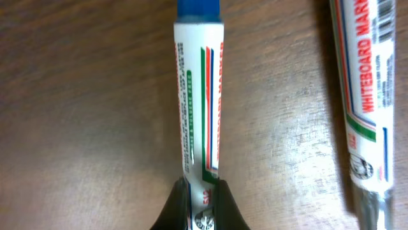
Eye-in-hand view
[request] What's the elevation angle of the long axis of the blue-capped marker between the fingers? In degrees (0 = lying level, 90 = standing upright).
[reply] 3 deg.
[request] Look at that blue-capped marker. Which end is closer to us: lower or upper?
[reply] Upper.
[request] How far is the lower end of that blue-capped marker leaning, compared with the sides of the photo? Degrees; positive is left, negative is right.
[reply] -1
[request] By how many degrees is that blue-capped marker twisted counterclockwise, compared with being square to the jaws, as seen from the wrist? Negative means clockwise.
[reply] 1
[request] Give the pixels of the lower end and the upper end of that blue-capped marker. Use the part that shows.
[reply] (201, 229) and (199, 0)
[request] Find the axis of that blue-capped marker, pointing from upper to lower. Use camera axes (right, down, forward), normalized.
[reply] (0.00, 0.93, 0.38)
